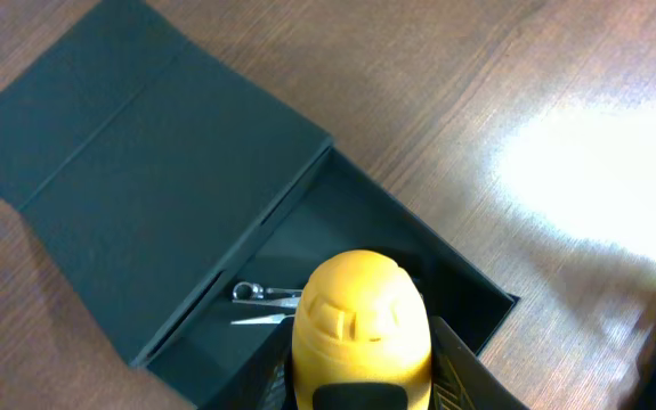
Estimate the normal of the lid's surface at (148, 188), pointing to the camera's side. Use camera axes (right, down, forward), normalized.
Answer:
x=-0.30, y=-0.34, z=-0.89
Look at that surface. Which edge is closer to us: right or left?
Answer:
the right edge
